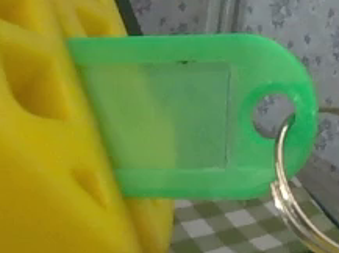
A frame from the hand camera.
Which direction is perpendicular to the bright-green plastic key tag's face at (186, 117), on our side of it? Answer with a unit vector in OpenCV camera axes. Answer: [-0.50, -0.04, -0.87]
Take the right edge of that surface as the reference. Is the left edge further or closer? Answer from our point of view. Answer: Further.
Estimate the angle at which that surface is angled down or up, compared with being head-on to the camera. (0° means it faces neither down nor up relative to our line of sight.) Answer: Up by 3°.
